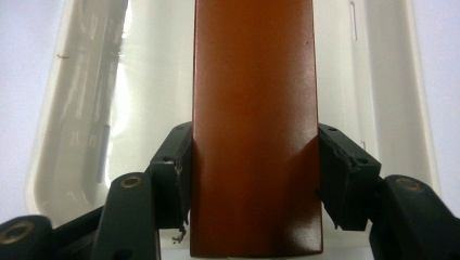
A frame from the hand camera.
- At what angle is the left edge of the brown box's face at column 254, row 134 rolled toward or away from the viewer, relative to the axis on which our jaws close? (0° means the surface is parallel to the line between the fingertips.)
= Toward by 1°
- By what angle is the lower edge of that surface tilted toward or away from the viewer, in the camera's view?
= Toward by 6°
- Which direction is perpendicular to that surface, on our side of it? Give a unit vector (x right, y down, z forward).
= [0.02, -0.12, -0.99]
